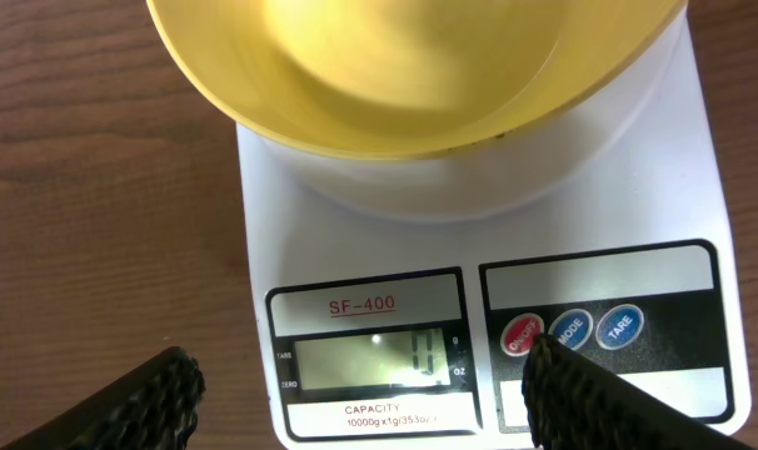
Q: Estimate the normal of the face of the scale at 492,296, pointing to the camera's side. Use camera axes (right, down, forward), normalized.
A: [-0.13, 0.02, -0.99]
